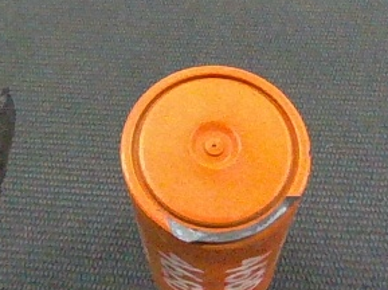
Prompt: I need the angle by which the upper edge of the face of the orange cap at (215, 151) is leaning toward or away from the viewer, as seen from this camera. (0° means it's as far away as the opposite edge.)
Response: Away by 29 degrees.

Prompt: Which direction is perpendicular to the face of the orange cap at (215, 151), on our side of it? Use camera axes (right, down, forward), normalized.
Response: (-0.01, -0.49, -0.87)

